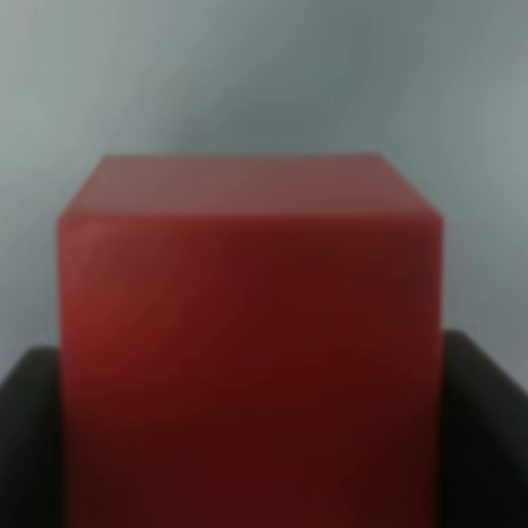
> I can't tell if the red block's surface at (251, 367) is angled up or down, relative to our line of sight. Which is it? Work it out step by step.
Normal (right, down, forward): (0.06, 0.28, -0.96)
Result: down
